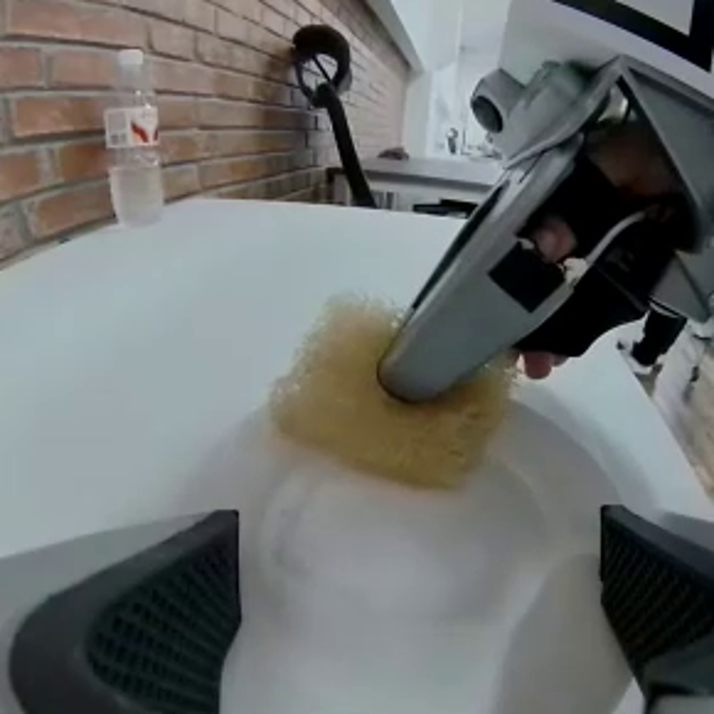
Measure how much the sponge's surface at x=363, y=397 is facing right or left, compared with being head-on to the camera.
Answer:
1° left
